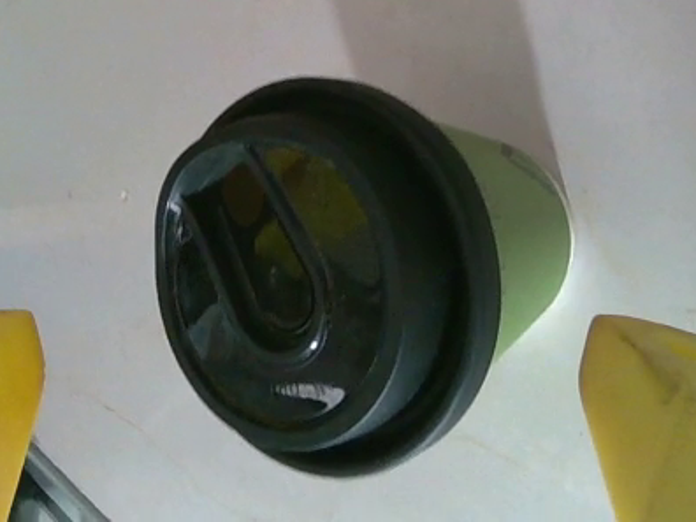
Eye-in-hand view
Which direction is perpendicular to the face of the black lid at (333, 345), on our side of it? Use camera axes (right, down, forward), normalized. (-0.56, 0.13, -0.82)
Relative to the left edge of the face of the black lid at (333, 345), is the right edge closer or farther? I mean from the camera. closer
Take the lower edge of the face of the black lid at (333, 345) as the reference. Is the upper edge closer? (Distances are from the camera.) yes
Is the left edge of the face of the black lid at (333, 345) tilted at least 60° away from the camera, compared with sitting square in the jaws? no
